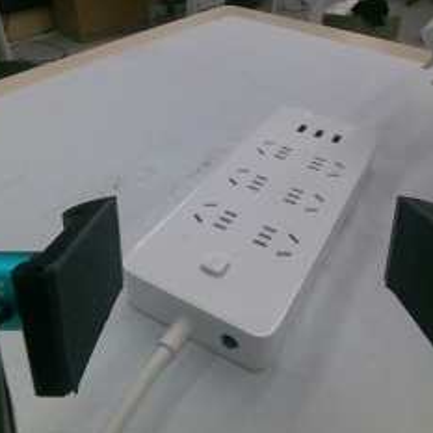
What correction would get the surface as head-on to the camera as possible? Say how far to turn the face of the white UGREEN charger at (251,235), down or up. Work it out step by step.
Normal (right, down, forward): [0.04, -0.75, -0.66]
Result: turn it down by 46 degrees
